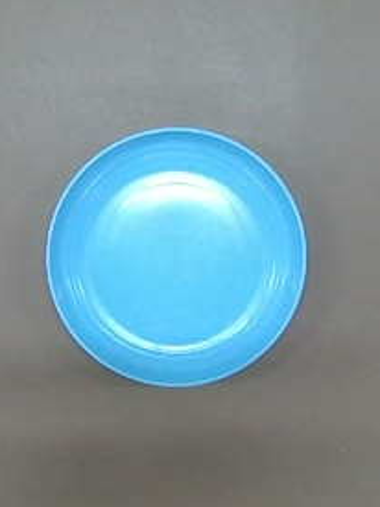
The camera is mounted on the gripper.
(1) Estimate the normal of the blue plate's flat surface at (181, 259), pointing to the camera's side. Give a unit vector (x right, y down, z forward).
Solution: x=0.04, y=0.07, z=-1.00
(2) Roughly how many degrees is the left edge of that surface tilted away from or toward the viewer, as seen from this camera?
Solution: Toward the viewer by 2°
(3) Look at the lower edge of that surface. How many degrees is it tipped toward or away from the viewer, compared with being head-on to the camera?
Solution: Away from the viewer by 5°
